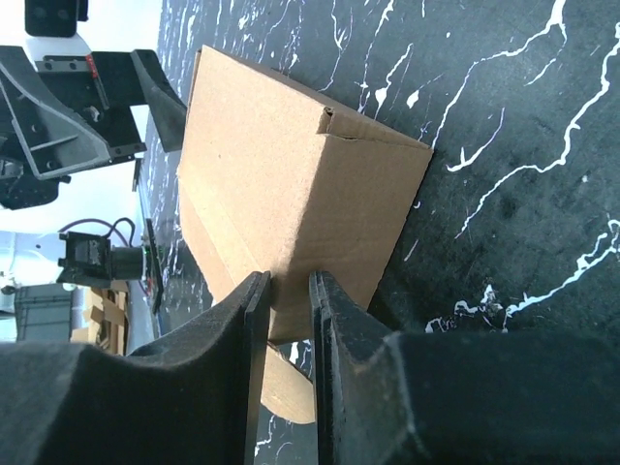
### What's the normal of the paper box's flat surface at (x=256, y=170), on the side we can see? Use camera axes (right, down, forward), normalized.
x=-0.84, y=-0.04, z=-0.54

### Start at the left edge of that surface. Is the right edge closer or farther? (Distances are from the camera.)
closer

